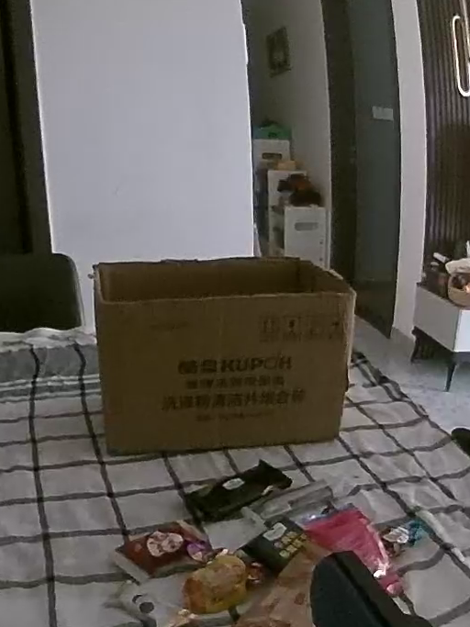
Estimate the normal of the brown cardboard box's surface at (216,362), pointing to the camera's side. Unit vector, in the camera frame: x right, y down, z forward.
(0.21, 0.32, -0.92)
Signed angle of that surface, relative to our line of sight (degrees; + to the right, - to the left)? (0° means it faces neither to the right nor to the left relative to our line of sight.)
11
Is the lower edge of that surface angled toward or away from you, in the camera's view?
Away from me.
